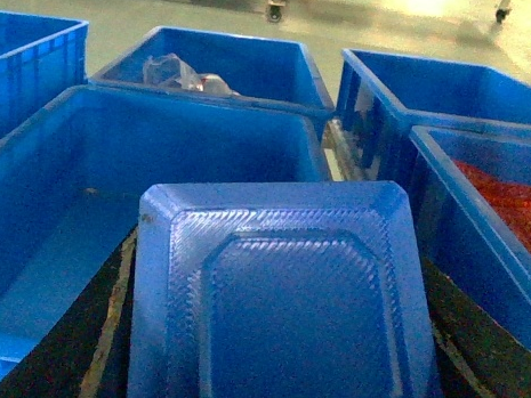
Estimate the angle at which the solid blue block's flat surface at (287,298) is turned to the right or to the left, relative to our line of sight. 11 degrees right
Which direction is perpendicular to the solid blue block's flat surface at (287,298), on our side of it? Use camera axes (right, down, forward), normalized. x=0.15, y=-0.08, z=-0.98
